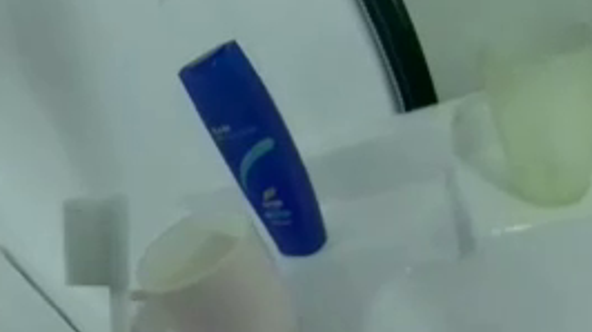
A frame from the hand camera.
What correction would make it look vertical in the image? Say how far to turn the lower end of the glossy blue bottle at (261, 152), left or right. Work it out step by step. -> Ends: lower (310, 253); upper (205, 53)
Result: turn it 28° left
